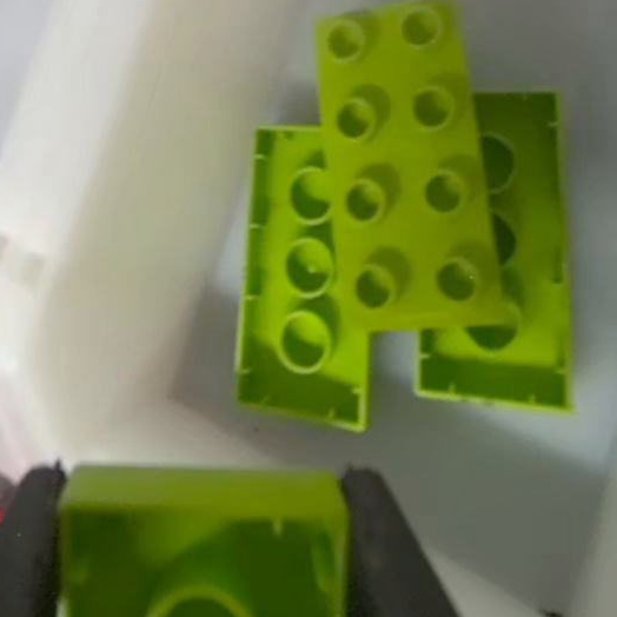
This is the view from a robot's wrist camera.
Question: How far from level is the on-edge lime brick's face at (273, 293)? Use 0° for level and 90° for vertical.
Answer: 4°

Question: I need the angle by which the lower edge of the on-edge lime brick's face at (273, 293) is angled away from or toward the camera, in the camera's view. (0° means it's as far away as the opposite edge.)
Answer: 0°

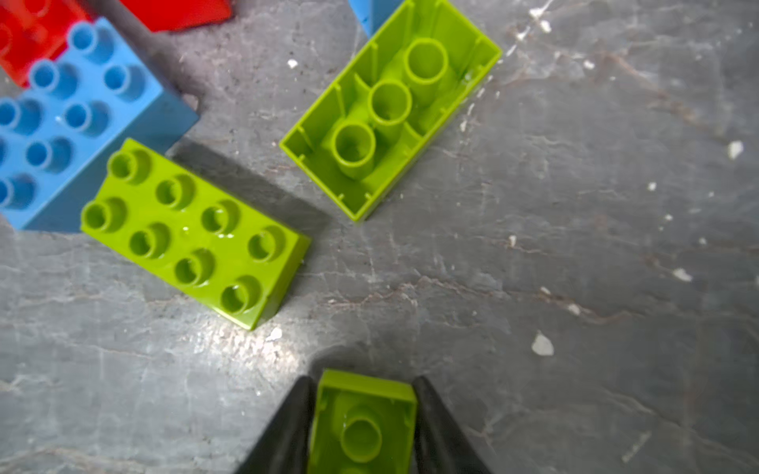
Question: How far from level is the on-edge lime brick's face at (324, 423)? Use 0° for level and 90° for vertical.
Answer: 5°

